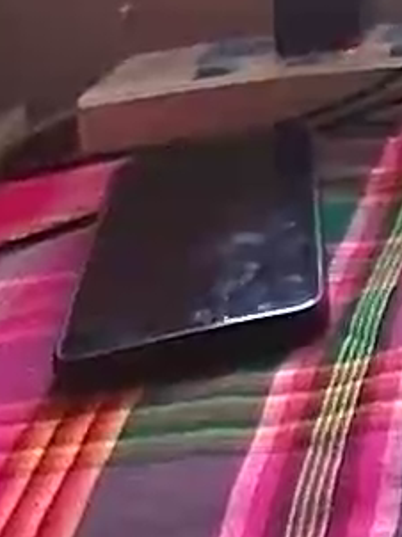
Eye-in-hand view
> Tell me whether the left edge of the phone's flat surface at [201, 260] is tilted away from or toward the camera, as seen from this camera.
Away.
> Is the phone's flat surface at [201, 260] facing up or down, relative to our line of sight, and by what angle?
66 degrees up.
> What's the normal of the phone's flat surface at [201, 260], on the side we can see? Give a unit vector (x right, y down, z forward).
x=-0.17, y=-0.90, z=-0.41
